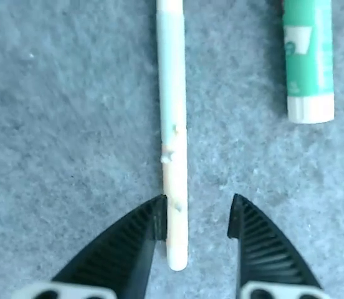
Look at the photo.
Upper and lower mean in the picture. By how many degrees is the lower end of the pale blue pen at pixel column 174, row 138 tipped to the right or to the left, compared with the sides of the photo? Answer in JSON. {"direction": "right", "degrees": 2}
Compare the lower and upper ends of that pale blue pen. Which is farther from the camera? Lower.
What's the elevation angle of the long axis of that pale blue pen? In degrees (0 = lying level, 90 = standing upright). 0 deg.
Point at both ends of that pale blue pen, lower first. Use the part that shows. column 179, row 270 and column 169, row 0
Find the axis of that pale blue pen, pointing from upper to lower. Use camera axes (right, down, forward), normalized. x=0.04, y=0.96, z=0.26
